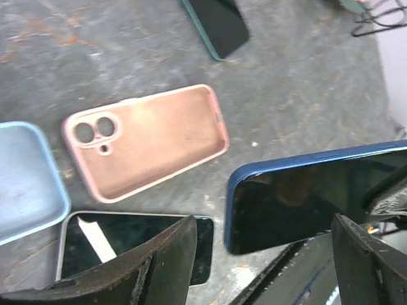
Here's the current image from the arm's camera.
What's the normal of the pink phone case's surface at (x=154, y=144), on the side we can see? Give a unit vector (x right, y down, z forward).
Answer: (0.60, -0.09, -0.80)
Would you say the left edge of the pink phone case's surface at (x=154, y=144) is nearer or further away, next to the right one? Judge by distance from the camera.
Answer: nearer
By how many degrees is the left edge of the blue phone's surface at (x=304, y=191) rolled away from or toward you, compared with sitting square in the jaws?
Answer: toward by 22 degrees
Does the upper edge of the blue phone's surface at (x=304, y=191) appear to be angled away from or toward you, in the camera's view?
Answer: toward
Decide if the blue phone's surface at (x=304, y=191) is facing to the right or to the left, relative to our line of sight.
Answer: right
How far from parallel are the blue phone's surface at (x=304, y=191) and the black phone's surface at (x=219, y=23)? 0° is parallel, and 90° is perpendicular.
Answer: 43 degrees
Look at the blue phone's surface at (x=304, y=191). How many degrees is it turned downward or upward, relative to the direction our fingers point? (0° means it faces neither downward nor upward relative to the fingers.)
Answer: up by 8 degrees
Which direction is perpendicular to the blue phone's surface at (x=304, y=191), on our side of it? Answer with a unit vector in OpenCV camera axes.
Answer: (0.24, 0.55, -0.80)
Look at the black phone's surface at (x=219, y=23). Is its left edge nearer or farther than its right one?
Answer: nearer
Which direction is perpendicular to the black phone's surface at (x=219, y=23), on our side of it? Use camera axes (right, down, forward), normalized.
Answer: (0.59, -0.08, -0.80)
